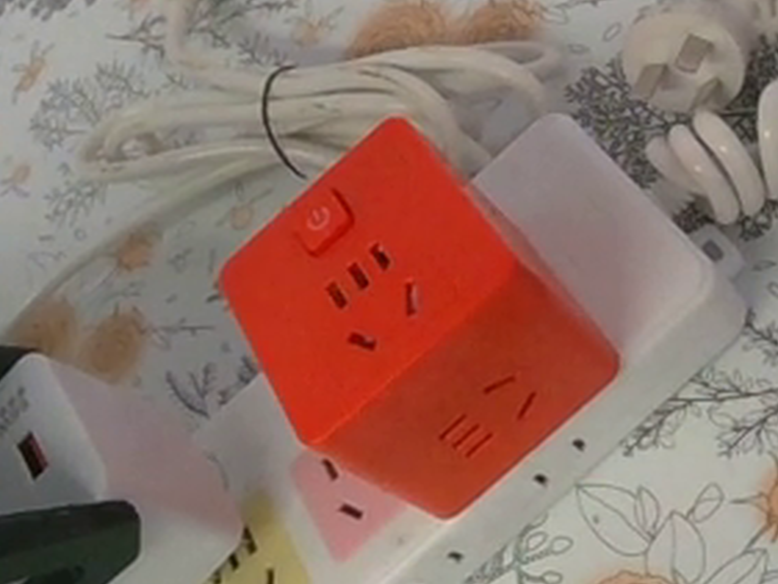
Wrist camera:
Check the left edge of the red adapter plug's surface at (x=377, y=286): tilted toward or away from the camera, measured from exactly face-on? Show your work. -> Normal (right, down, forward): x=-0.53, y=-0.39, z=-0.75
Result: Away from the camera
